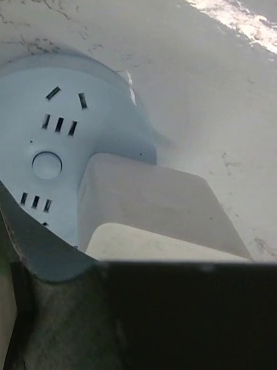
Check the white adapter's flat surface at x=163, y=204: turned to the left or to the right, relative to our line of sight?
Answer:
To the right.
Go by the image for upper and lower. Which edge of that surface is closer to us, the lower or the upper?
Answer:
The lower edge.
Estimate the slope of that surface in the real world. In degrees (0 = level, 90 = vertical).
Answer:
88 degrees.
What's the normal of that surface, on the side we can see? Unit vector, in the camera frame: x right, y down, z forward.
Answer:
(0.33, -0.83, -0.44)
